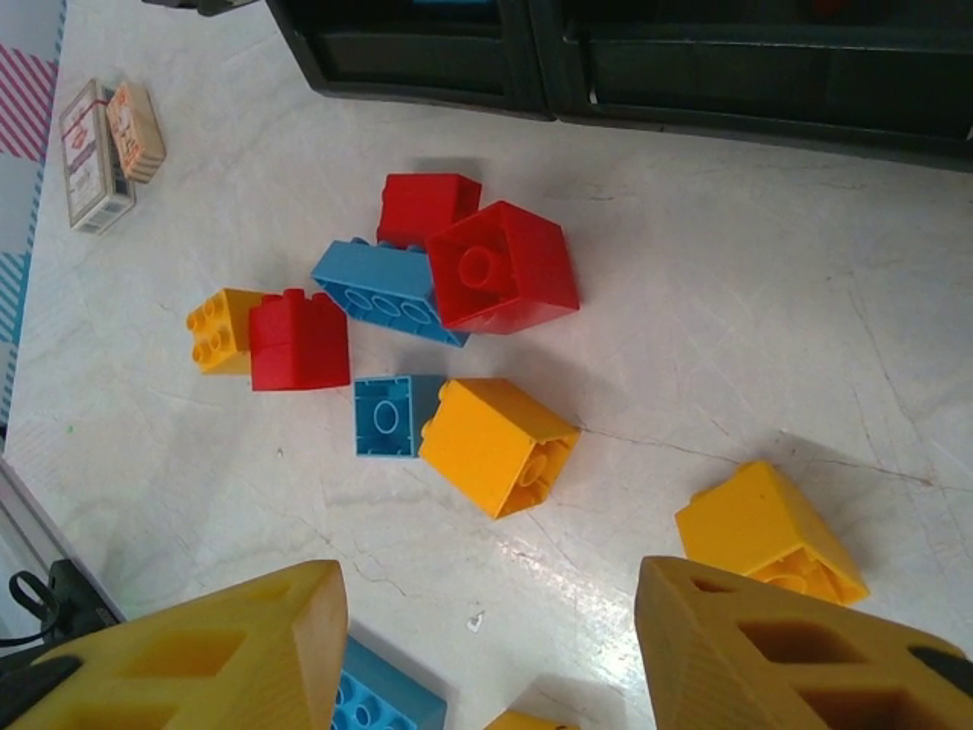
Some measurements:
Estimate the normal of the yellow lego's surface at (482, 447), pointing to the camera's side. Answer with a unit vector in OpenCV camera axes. (-0.57, -0.02, -0.82)
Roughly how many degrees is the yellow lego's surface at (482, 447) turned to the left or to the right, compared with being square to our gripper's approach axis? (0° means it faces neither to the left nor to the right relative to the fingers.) To the left by 38°
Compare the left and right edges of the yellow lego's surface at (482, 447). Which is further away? The left edge
